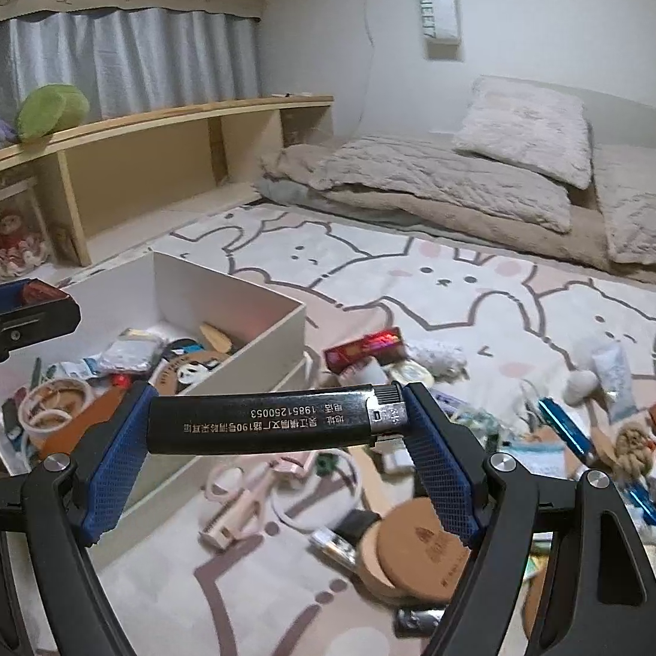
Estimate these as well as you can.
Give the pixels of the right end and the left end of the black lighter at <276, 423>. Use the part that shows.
<407, 405> and <145, 430>
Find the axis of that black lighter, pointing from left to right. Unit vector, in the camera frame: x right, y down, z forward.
[0.97, -0.09, 0.21]
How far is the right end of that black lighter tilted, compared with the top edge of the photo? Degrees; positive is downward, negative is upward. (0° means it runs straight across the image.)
-6
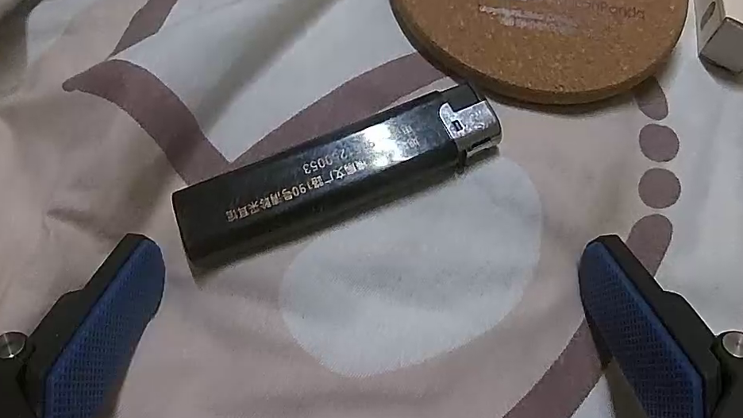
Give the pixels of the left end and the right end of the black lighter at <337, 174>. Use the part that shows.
<180, 237> and <492, 107>
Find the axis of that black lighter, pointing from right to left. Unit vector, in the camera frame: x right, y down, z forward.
[-0.90, 0.40, -0.17]
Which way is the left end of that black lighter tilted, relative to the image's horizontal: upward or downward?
down
